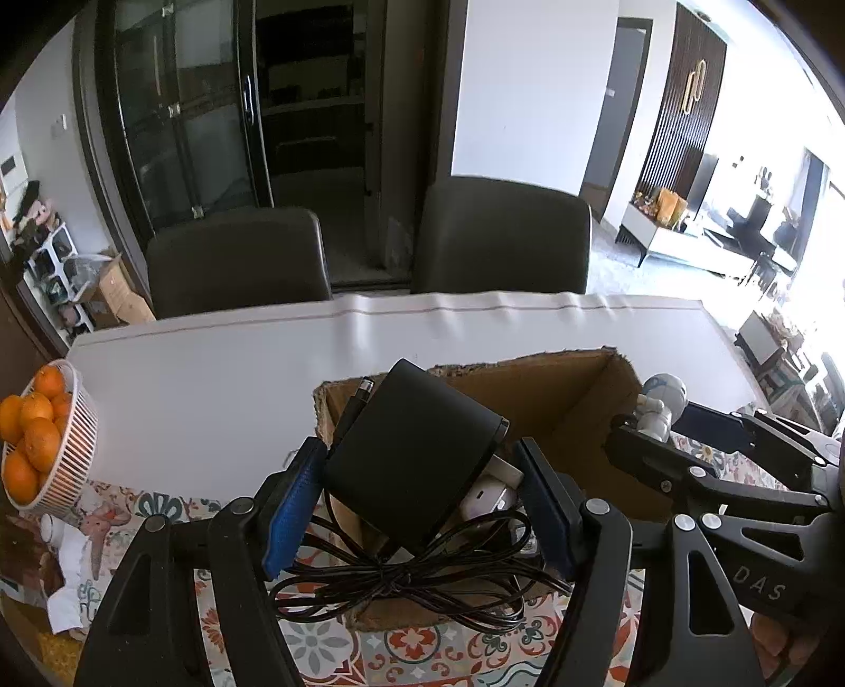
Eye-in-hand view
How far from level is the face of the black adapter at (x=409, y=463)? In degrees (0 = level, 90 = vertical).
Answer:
26°
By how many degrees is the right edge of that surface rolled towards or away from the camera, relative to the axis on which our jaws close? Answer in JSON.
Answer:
{"direction": "towards", "degrees": 6}
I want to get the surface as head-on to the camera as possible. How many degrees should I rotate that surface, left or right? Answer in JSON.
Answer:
{"turn": "right", "degrees": 7}
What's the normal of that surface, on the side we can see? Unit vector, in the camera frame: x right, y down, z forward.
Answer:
[-0.08, -0.28, -0.96]
